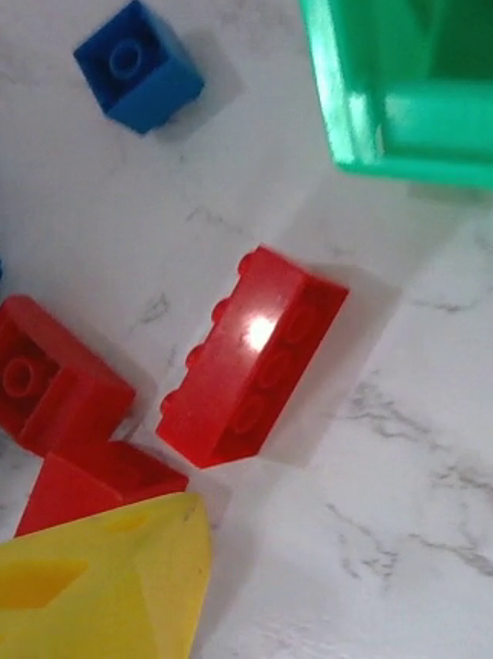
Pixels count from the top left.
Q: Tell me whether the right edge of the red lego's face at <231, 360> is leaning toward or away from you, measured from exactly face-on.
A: toward
